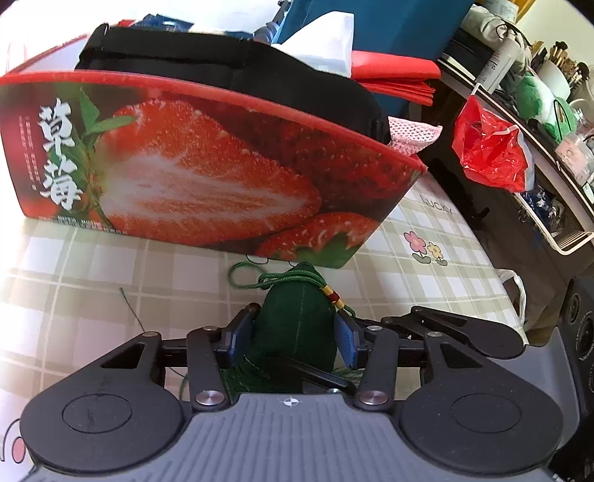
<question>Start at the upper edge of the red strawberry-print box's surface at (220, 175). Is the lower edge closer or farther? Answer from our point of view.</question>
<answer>farther</answer>
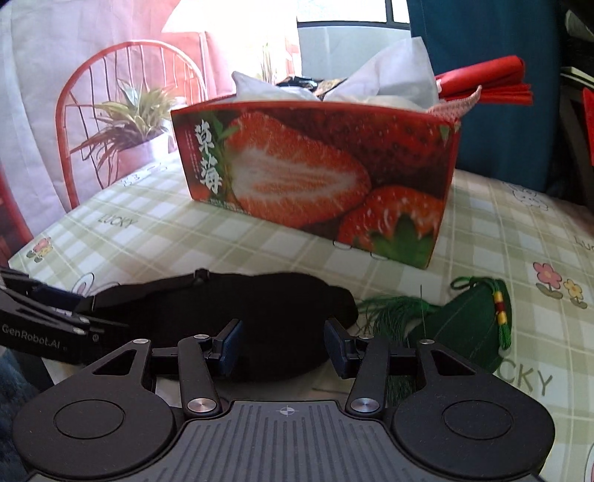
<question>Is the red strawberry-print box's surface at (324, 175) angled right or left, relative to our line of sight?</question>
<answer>left</answer>
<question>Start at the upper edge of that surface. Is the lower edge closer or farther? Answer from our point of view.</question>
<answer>farther</answer>
